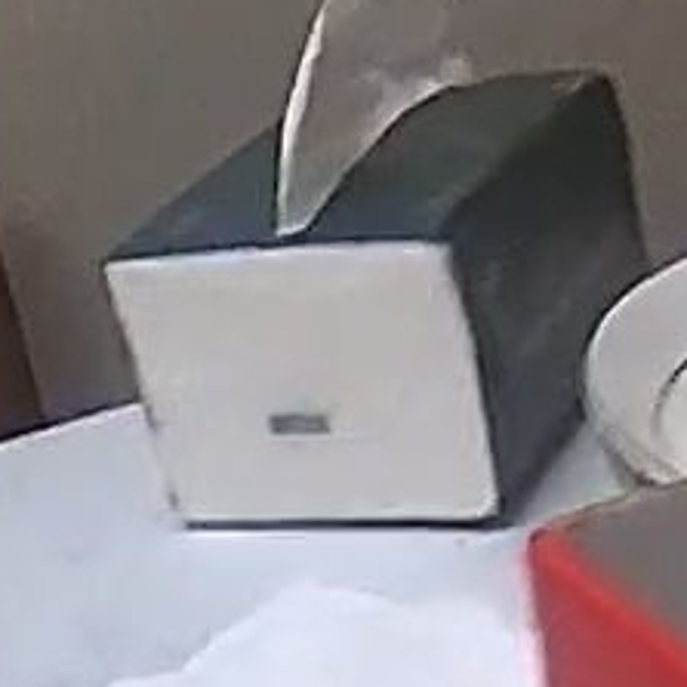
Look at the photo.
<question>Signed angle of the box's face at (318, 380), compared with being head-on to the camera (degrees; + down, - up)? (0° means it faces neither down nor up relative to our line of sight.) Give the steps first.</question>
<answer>Normal (right, down, forward): (-0.35, 0.38, -0.86)
Result: 25</answer>
